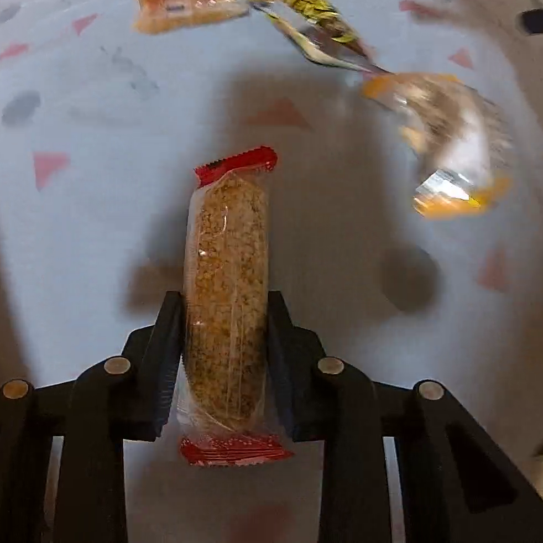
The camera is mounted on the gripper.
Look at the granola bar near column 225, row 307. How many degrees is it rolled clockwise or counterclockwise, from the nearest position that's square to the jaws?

clockwise by 3°

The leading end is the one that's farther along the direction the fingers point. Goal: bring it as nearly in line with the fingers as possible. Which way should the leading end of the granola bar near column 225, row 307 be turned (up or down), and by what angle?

turn it down by 50°

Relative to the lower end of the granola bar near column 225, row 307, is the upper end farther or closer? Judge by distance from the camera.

farther

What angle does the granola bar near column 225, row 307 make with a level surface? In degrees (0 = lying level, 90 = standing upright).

1°

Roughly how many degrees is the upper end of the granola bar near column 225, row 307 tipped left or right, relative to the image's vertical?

right by 2°

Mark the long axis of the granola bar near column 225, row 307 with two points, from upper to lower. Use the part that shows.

column 231, row 145 and column 218, row 467

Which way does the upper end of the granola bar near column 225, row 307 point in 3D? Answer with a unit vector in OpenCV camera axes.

[-0.01, -0.97, 0.26]

